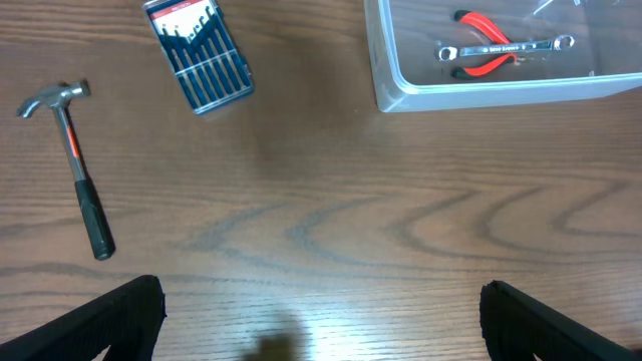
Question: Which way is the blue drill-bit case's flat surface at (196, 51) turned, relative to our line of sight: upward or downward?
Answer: up

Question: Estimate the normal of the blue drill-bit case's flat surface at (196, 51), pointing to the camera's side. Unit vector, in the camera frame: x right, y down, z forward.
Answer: [0.05, -0.15, -0.99]

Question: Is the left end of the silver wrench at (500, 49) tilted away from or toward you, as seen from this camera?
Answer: toward

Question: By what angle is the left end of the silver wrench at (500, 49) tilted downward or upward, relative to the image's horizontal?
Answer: down by 5 degrees

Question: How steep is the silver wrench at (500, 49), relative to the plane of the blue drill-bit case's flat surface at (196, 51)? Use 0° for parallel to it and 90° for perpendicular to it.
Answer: 2 degrees

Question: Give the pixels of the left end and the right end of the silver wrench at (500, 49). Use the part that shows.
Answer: (437, 54) and (573, 43)

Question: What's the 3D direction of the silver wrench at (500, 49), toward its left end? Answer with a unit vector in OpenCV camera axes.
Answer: [-0.99, 0.13, -0.11]

